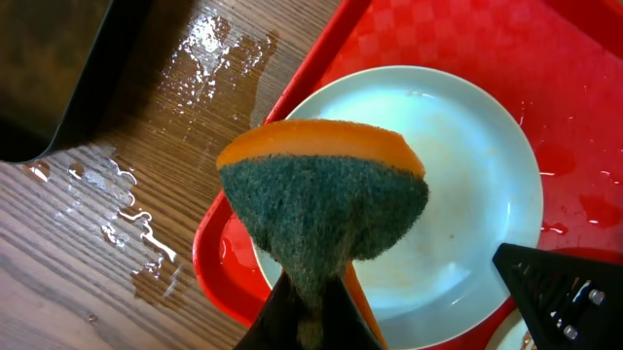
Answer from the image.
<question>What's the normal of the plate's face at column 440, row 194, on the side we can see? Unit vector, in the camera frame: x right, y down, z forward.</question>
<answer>x=-0.04, y=0.15, z=-0.99</answer>
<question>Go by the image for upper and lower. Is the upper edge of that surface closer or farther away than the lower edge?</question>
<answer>Closer.</answer>
